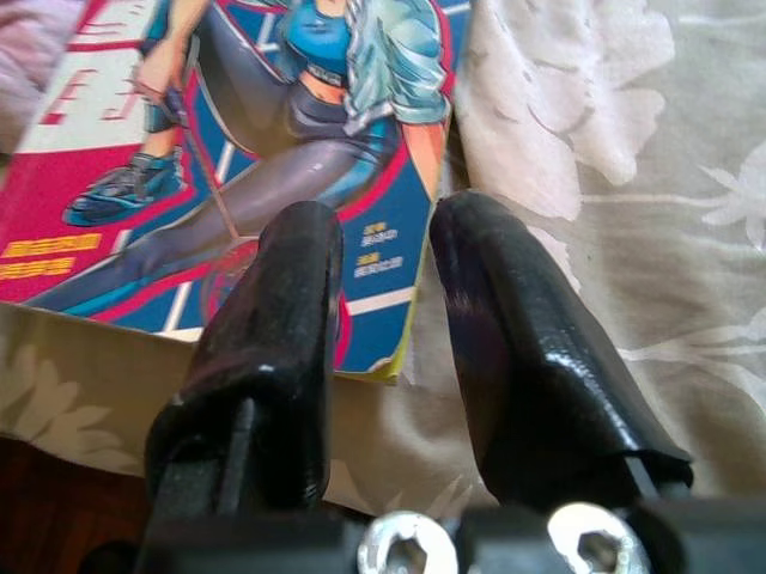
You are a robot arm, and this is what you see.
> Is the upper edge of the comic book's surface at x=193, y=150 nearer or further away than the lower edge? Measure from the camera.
further away
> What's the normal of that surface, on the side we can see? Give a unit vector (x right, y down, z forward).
x=-0.04, y=-0.28, z=-0.96
